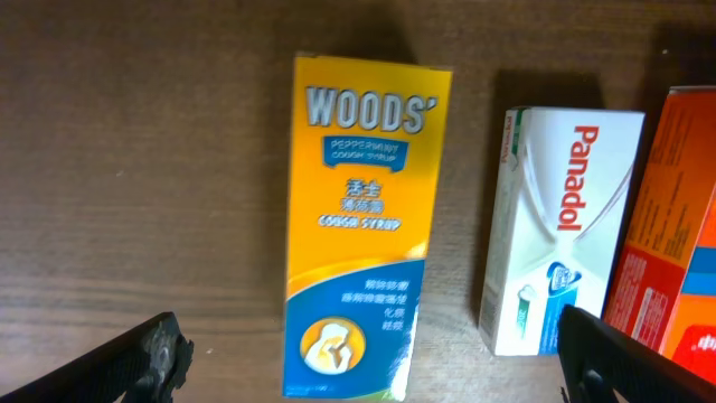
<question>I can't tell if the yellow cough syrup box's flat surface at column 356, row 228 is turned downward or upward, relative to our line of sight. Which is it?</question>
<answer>Downward</answer>
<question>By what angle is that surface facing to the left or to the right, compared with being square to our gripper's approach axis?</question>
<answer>3° to the right</answer>
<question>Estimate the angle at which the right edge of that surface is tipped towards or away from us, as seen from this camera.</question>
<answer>3° away from us</answer>
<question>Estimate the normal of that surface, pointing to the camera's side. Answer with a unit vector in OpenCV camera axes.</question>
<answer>x=0.05, y=0.22, z=-0.97</answer>
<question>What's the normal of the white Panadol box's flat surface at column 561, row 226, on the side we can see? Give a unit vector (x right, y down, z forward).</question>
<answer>x=0.04, y=0.23, z=-0.97</answer>
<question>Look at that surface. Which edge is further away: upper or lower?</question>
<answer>The lower edge</answer>
